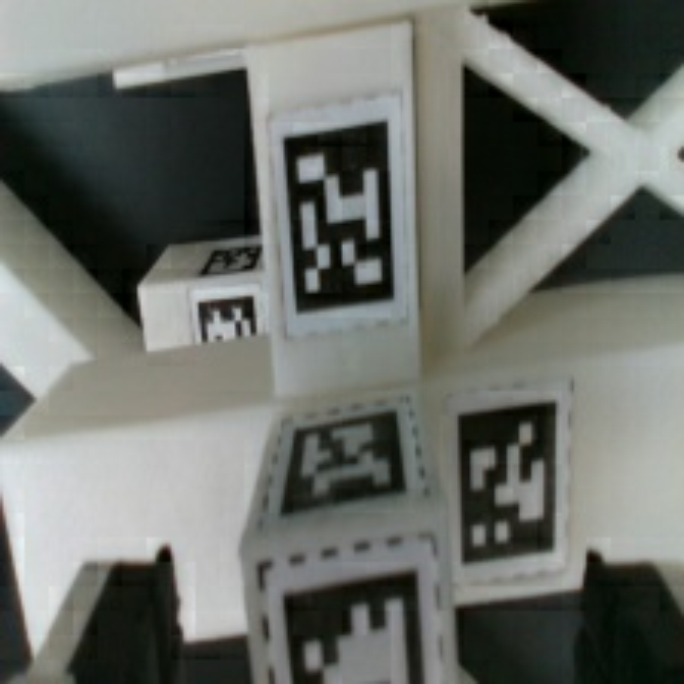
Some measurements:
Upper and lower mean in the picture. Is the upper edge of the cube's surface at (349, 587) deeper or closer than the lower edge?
closer

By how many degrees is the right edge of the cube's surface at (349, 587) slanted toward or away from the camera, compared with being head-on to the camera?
1 degree toward the camera

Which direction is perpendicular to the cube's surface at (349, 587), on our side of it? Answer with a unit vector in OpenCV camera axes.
x=-0.03, y=0.27, z=-0.96

